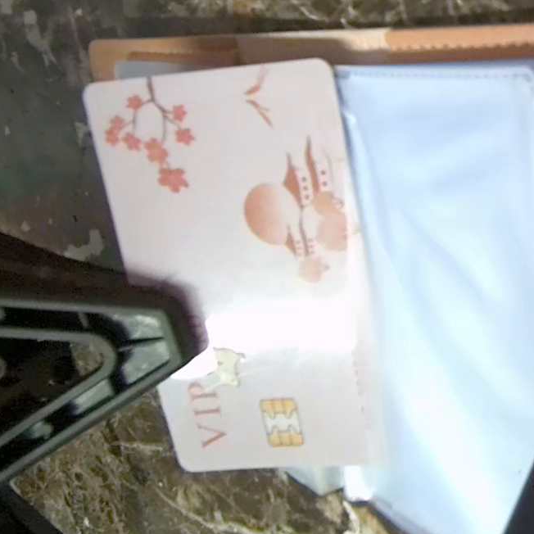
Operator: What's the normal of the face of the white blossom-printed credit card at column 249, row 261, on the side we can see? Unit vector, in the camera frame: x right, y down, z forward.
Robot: (-0.58, 0.42, -0.70)
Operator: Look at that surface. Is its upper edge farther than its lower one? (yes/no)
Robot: no
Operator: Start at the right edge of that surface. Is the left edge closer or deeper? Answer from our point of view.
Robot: deeper
